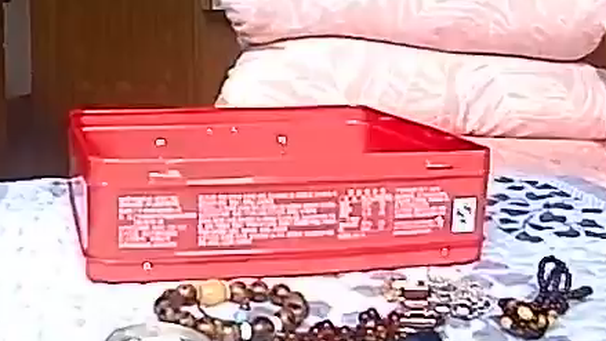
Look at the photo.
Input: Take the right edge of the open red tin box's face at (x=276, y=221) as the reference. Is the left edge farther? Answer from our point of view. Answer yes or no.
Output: no
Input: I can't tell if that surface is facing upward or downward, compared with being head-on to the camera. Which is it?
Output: down
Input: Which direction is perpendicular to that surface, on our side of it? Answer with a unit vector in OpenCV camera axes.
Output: x=0.30, y=0.18, z=-0.94
